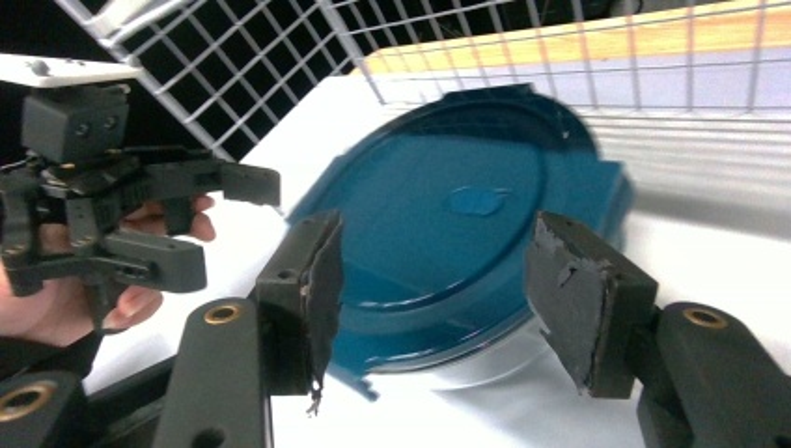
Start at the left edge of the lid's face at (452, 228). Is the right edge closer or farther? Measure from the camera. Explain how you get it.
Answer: Normal (right, down, forward): x=-0.44, y=-0.61, z=-0.66
Result: closer
